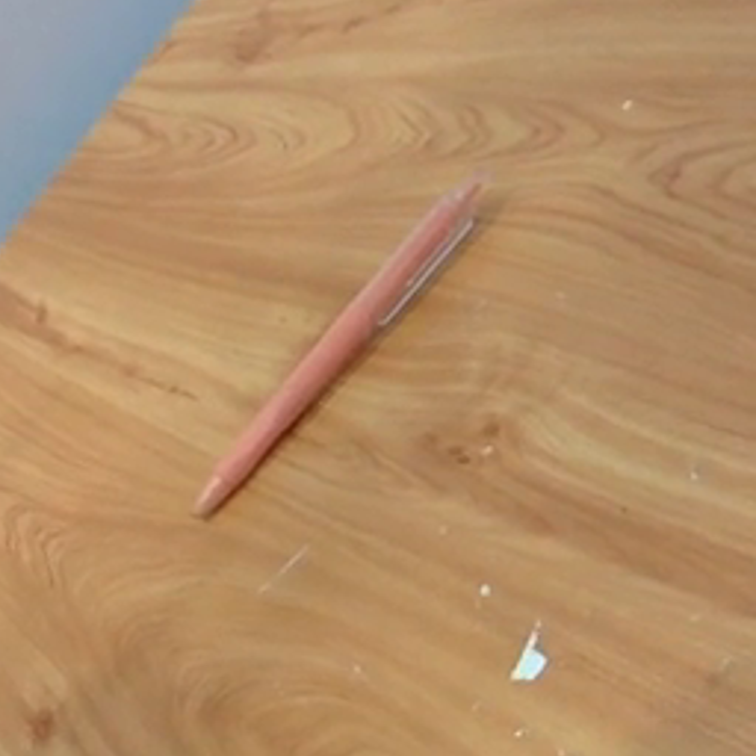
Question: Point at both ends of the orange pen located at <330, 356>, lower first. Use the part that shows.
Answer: <193, 512> and <487, 176>

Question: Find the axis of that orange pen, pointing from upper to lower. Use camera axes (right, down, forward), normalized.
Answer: [-0.62, 0.76, -0.20]

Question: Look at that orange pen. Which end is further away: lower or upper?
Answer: The upper end.

